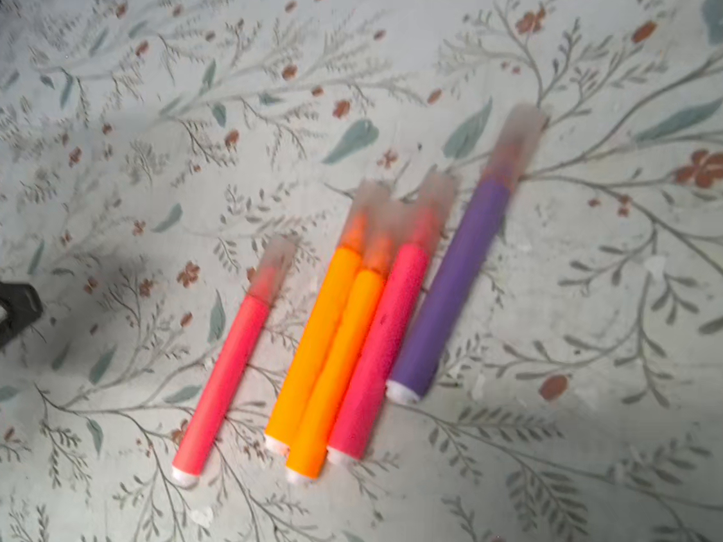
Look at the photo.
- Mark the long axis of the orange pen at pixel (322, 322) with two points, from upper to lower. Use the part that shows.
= (373, 181) and (274, 452)
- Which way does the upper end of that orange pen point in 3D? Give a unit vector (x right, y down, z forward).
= (0.32, -0.87, 0.36)
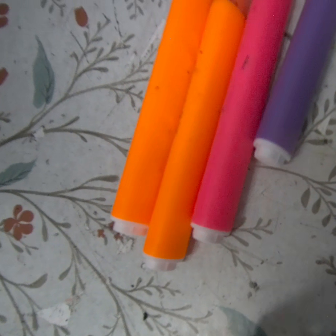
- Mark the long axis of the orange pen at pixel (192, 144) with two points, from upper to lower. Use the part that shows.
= (230, 1) and (158, 270)
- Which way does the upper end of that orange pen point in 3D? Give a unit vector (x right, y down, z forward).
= (0.28, -0.96, 0.02)
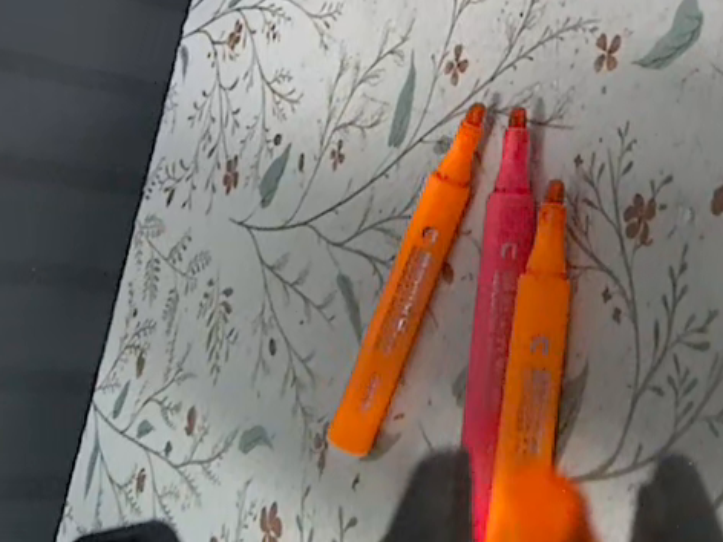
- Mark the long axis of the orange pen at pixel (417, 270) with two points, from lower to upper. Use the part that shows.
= (345, 452) and (482, 106)
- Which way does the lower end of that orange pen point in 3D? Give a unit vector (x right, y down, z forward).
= (-0.35, 0.85, 0.39)
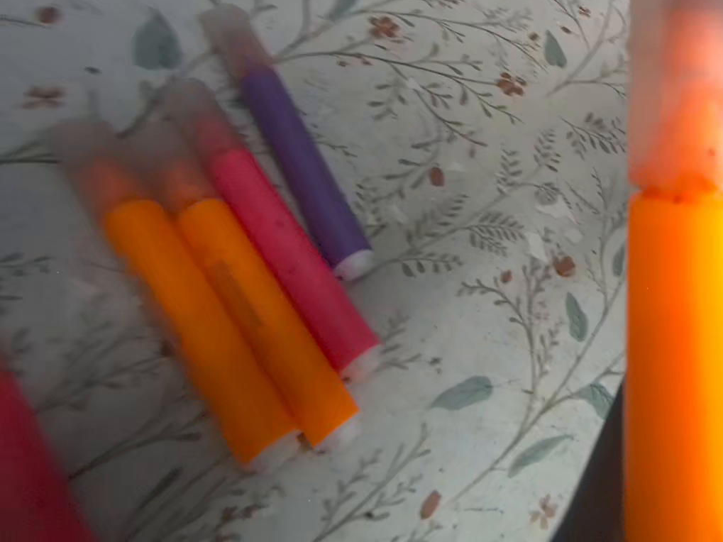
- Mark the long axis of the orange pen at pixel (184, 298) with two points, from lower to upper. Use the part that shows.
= (279, 465) and (81, 117)
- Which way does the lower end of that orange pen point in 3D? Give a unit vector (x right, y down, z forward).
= (0.51, 0.82, -0.26)
